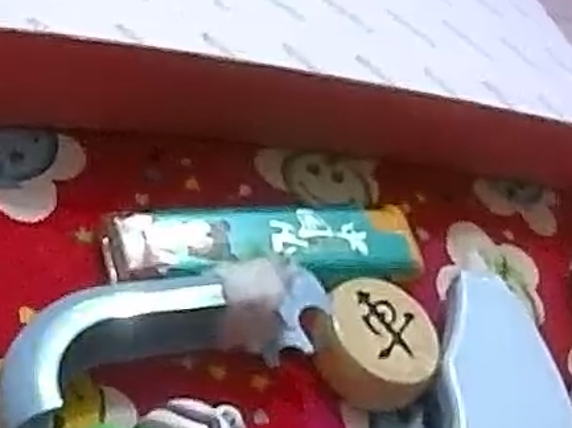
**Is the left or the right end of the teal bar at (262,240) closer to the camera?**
Left

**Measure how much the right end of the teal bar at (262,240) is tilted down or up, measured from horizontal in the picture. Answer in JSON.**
{"direction": "up", "degrees": 1}

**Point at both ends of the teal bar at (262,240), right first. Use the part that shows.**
(420,240) and (103,244)

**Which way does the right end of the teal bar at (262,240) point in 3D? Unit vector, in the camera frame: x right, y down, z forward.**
(0.90, -0.01, 0.43)

